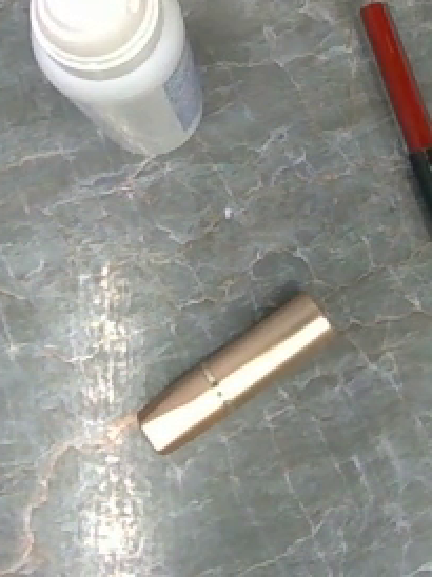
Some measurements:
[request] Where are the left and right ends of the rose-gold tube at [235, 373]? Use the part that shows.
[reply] [146, 438] and [321, 311]
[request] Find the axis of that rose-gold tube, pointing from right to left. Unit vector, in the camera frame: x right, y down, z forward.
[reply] (-0.82, 0.58, 0.06)
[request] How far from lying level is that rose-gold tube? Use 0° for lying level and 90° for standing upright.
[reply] 1°.
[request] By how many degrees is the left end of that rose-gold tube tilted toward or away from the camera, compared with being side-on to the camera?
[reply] Away from the camera by 5°.
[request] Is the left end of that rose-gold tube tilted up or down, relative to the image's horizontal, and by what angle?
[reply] Down by 36°.
